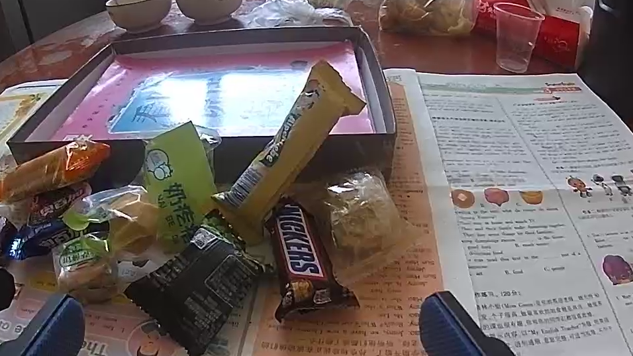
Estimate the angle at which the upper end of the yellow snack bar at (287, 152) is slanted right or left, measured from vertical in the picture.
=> 36° right.
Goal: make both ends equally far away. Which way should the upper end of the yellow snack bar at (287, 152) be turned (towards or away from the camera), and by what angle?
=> Turn it 10° towards the camera.
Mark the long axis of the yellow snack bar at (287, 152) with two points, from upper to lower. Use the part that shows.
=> (344, 74) and (230, 229)
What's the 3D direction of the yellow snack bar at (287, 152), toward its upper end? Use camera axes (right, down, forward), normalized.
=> [0.58, -0.80, 0.16]
